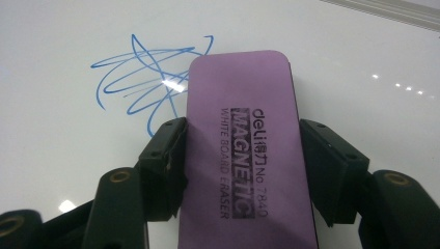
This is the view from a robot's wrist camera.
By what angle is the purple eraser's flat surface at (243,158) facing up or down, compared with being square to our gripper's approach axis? 37 degrees up
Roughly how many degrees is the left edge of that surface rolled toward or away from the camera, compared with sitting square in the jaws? 6 degrees away from the camera
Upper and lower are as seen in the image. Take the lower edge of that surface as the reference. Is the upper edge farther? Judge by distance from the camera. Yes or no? Yes
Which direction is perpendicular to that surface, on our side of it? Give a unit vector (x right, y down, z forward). x=-0.09, y=-0.33, z=-0.94
